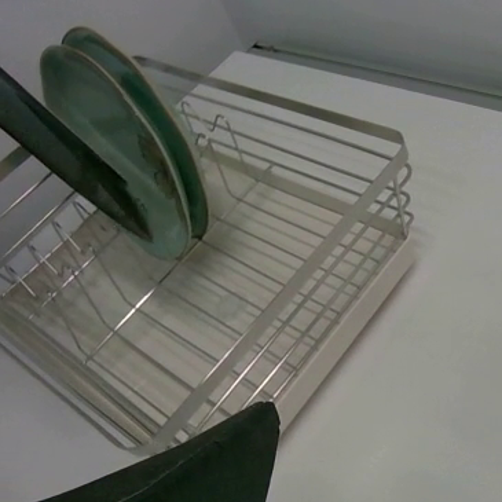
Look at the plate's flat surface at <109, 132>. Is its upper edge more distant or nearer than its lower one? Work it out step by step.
Normal (right, down, forward): (-0.69, 0.36, -0.63)
Result: nearer

